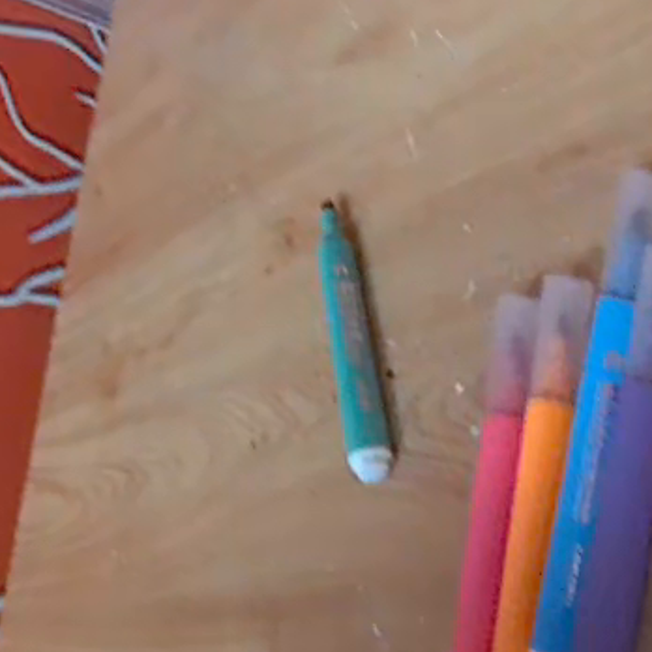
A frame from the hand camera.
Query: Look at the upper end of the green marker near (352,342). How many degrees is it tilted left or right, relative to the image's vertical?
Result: 9° left.
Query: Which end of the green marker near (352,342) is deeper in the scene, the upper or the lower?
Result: Upper.
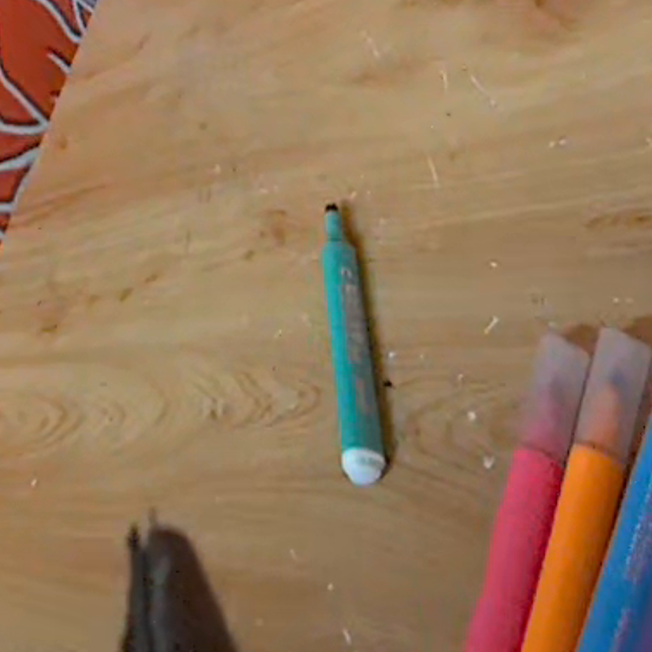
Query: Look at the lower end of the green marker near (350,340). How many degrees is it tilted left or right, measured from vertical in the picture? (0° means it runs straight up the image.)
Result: 7° right.
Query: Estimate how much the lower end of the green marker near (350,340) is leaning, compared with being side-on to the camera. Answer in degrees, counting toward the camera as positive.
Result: 38
